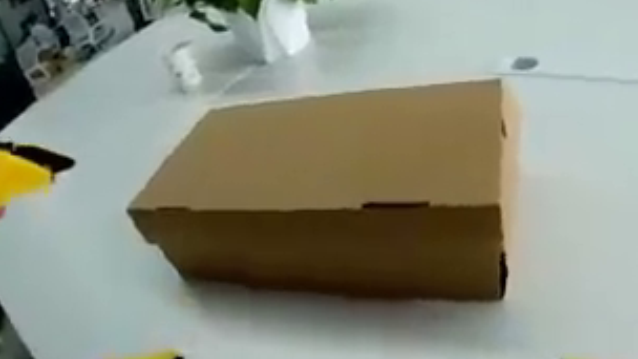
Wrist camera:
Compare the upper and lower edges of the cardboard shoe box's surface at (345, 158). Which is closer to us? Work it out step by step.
Normal (right, down, forward): (-0.31, -0.77, -0.56)
Result: lower
